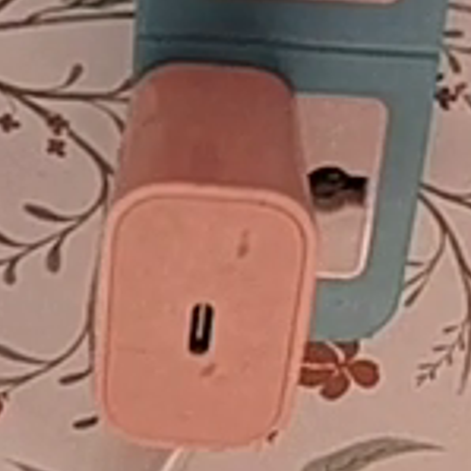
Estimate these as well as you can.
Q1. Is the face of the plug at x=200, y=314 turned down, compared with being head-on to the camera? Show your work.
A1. Normal (right, down, forward): [0.00, 0.49, -0.87]
Result: Yes.

